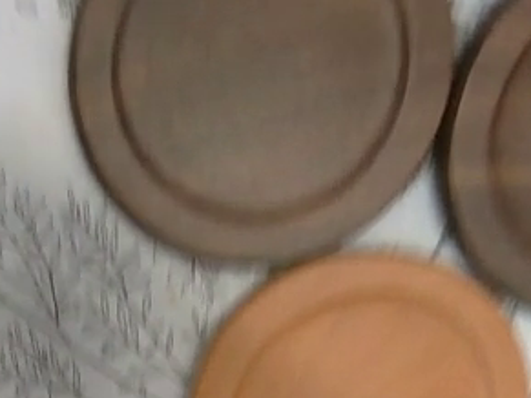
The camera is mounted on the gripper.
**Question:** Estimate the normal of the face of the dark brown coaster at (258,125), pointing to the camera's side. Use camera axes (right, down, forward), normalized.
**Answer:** (0.19, -0.06, -0.98)

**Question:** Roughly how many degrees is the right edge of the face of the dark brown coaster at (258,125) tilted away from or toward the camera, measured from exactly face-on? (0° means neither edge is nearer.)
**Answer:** away from the camera by 10 degrees

